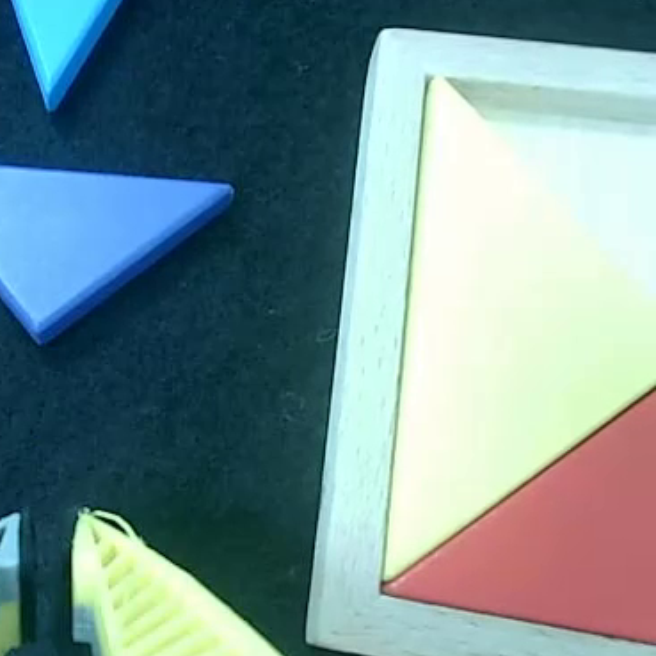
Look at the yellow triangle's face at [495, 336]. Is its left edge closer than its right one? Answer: yes
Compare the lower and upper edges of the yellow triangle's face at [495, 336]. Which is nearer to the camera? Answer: lower
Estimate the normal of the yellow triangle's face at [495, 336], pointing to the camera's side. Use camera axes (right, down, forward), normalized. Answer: (0.19, -0.33, -0.93)
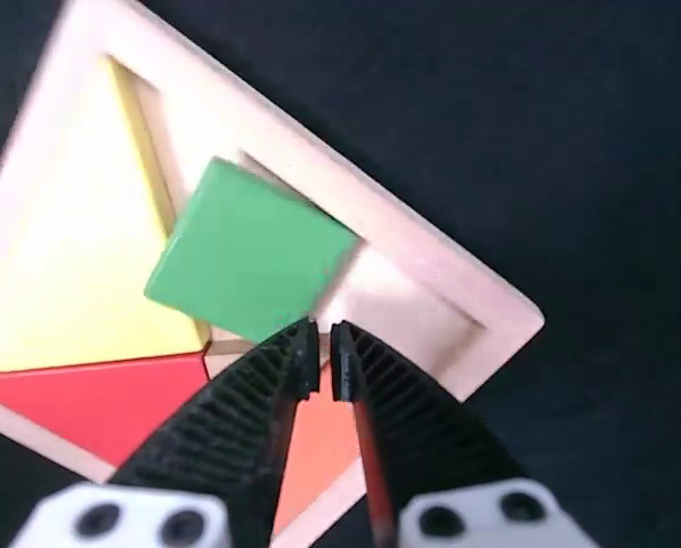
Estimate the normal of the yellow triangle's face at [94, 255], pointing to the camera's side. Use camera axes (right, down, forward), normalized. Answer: (-0.07, 0.41, -0.91)
